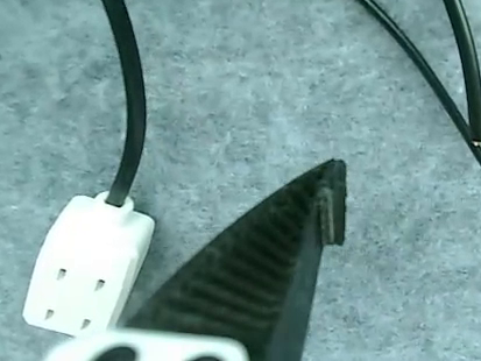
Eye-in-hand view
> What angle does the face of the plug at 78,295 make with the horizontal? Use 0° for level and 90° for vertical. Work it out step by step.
Normal (right, down, forward): (-0.22, 0.59, -0.78)
Up: (-0.24, 0.55, -0.80)
Result: 3 deg
